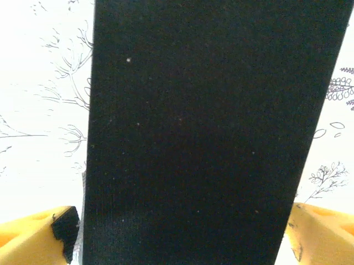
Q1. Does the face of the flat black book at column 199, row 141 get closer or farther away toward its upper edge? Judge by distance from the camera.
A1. closer

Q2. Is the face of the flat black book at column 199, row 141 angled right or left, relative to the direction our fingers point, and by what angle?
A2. left by 1 deg

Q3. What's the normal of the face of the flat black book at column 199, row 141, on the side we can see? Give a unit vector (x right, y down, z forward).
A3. [-0.02, 0.27, -0.96]

